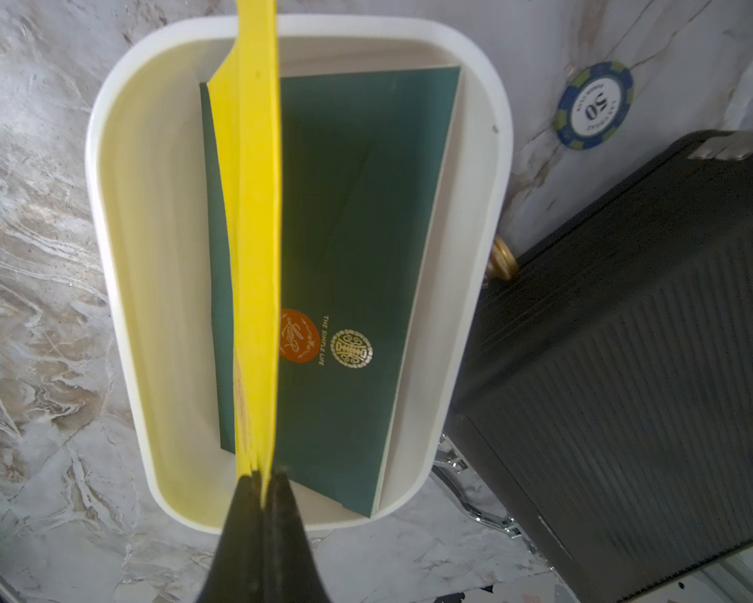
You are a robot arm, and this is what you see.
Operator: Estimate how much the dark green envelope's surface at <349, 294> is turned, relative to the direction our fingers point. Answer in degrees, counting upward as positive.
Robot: 1
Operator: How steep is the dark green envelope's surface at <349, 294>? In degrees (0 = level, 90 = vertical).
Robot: 25 deg
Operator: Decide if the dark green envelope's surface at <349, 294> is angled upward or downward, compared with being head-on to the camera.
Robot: down
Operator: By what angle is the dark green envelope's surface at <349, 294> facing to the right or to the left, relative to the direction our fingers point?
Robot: left by 21 deg
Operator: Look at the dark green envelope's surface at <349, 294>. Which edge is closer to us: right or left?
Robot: right
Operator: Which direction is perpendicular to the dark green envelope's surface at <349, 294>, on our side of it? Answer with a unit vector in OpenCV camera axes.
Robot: x=-0.08, y=0.40, z=-0.91
